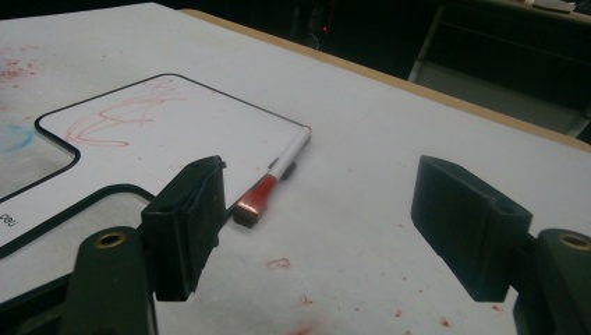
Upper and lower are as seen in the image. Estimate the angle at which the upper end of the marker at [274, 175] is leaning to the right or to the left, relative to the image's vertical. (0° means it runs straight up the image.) to the right by 36 deg
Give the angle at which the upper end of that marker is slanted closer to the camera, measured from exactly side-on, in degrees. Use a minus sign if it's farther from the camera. -50
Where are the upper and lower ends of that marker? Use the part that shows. [308, 127] and [239, 223]
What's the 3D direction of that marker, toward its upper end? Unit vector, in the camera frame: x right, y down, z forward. x=0.34, y=-0.53, z=0.78
